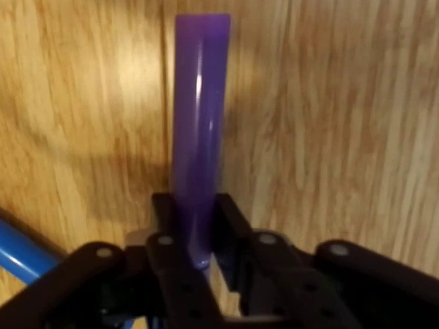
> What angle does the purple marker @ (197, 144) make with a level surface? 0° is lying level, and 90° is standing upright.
5°
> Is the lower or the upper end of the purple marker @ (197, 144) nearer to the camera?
Upper
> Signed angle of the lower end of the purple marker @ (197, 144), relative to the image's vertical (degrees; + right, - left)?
-2
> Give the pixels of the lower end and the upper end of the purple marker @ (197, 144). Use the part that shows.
(192, 268) and (202, 14)
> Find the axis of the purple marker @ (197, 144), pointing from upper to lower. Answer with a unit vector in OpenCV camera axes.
[-0.06, 0.93, 0.36]
